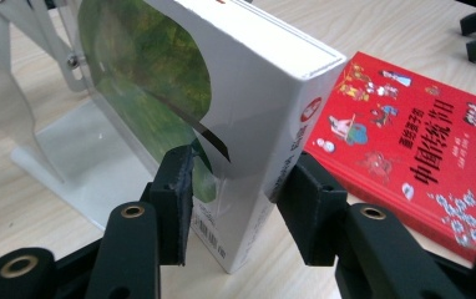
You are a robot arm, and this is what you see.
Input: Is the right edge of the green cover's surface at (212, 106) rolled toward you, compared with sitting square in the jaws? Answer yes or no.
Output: Yes
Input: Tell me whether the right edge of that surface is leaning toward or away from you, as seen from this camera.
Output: Toward
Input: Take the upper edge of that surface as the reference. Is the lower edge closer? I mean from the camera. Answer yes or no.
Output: No
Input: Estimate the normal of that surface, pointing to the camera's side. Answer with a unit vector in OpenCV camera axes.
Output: (-0.70, 0.41, -0.58)
